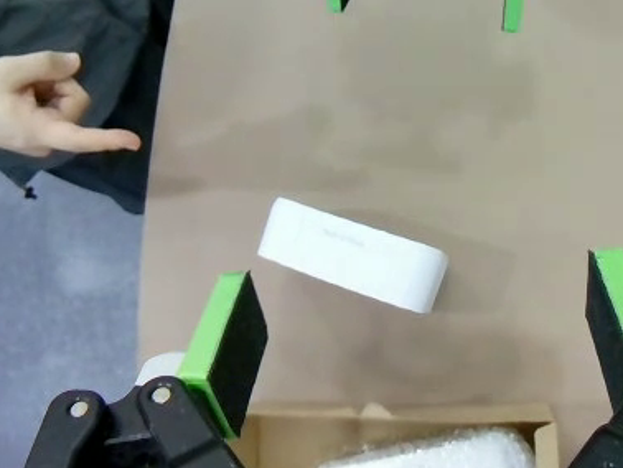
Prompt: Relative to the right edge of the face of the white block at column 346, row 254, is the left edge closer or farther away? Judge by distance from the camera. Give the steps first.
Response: Normal (right, down, forward): [-0.32, -0.16, -0.93]
Result: Farther away.

